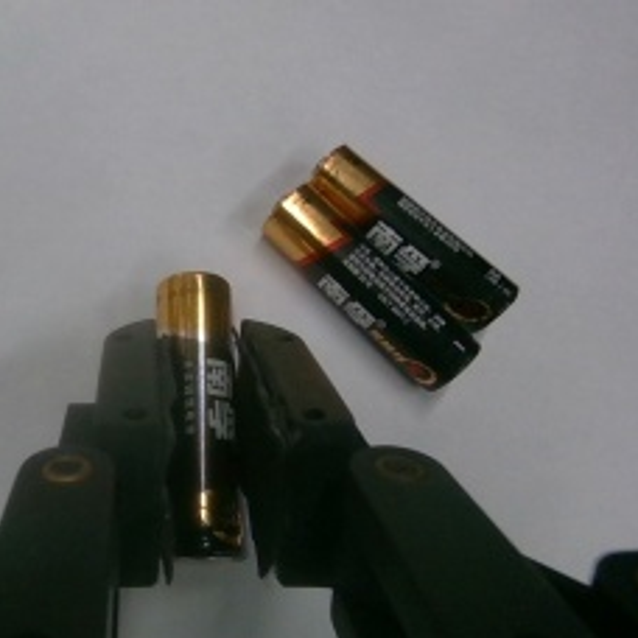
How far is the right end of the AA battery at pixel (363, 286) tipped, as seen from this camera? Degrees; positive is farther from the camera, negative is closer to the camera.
0
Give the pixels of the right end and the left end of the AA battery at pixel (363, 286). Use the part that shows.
(459, 372) and (275, 206)
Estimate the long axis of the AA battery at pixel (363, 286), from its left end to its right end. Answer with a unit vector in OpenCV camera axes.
(0.72, 0.70, -0.02)
